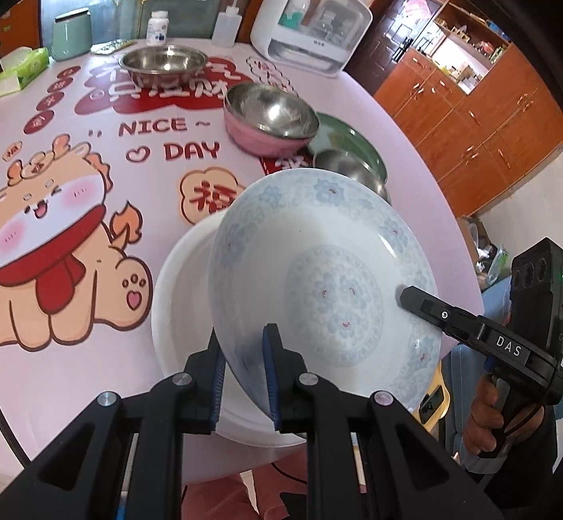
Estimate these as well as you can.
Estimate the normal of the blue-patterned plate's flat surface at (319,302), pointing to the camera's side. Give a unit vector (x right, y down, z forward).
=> [0.40, -0.31, -0.86]
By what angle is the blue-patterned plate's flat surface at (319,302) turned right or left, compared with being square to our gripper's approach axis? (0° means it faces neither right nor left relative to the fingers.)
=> Right by 16°.
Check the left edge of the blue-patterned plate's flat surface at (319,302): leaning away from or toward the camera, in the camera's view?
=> Toward.
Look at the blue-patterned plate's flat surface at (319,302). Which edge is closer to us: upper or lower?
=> Lower.
